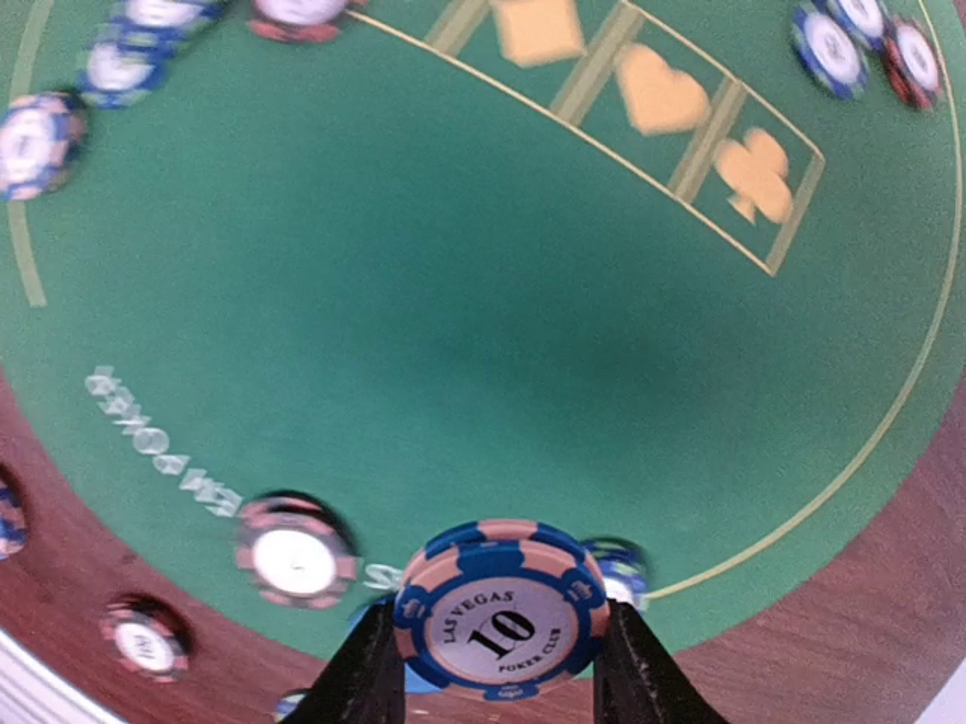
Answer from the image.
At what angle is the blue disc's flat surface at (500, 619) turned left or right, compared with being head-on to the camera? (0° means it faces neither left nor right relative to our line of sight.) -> right by 5 degrees
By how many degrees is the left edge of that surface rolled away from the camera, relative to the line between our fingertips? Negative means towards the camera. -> -3
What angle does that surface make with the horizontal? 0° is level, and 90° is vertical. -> 4 degrees
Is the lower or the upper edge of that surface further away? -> lower
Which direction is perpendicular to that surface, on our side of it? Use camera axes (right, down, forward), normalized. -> (0.03, 0.23, -0.97)
